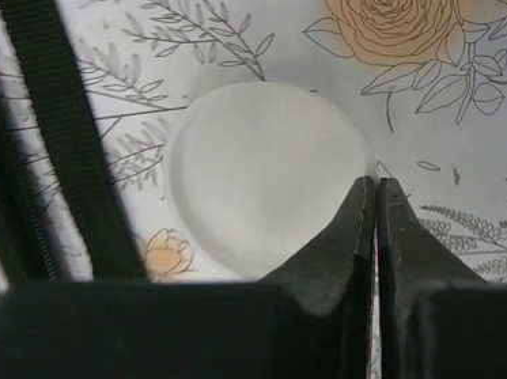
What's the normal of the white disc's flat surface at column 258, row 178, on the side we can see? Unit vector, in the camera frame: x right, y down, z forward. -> (-0.26, 0.31, -0.92)
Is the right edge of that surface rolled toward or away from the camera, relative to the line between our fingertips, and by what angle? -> 2° toward.
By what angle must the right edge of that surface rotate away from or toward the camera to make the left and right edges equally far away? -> Turn it 15° away from the camera.
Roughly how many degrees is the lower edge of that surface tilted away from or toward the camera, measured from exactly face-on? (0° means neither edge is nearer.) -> 17° away.
